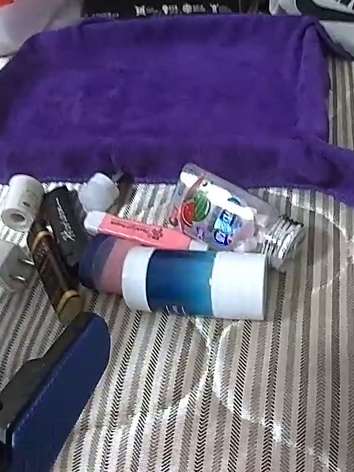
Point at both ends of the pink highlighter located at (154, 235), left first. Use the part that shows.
(85, 219) and (222, 251)
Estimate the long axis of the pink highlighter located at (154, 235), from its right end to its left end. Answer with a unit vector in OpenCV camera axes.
[-0.92, -0.20, 0.33]
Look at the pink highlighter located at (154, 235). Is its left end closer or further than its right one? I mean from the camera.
Further.
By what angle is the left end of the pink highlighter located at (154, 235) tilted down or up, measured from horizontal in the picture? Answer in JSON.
{"direction": "up", "degrees": 13}
